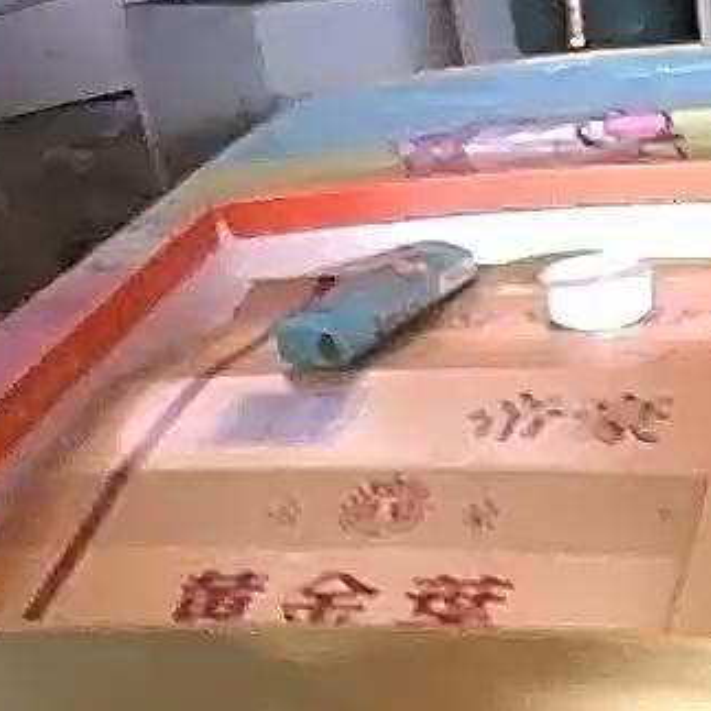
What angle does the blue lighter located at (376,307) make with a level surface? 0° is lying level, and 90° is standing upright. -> 6 degrees.
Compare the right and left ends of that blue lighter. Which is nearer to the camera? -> Left.
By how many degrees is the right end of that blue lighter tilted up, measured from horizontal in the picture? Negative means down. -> 30
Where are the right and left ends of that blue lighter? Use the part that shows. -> (473,253) and (282,364)
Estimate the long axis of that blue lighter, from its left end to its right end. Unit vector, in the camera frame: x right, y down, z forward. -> x=0.57, y=-0.36, z=0.74
